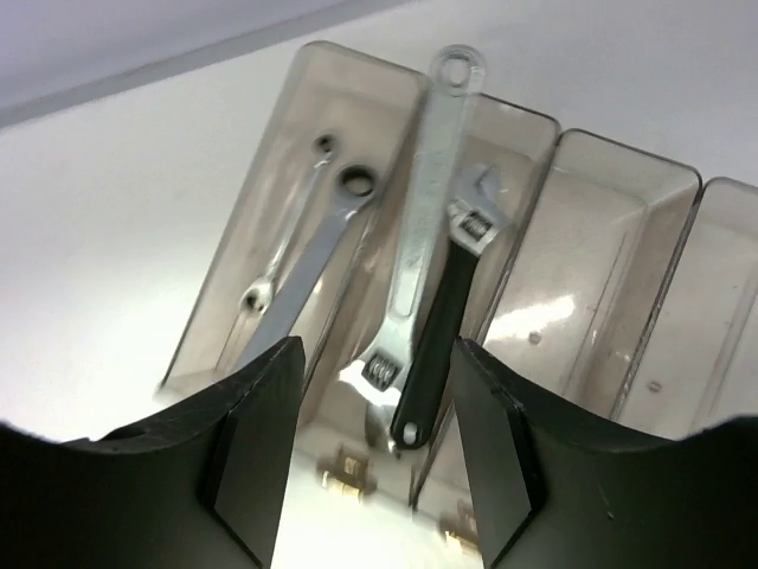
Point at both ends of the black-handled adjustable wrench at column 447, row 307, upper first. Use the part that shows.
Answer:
column 489, row 165 and column 404, row 450
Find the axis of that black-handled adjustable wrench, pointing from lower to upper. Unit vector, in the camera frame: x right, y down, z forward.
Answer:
x=0.31, y=-0.93, z=0.18
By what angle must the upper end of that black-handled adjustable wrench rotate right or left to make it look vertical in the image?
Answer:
Turn it 17° left
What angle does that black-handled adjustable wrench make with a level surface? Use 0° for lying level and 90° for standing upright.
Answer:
8°
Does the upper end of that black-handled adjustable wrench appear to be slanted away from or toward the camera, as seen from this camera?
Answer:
Away
